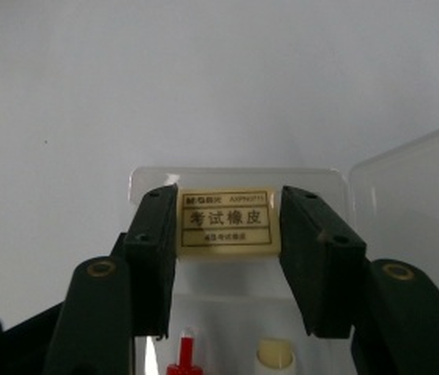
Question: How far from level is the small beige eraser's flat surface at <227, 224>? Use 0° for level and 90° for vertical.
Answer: 2 degrees.

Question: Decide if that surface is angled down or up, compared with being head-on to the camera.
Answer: Up.

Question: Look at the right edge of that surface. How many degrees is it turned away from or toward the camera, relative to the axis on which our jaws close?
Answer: Toward by 5 degrees.

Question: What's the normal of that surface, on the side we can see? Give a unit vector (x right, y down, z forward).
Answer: [-0.02, -0.35, -0.94]

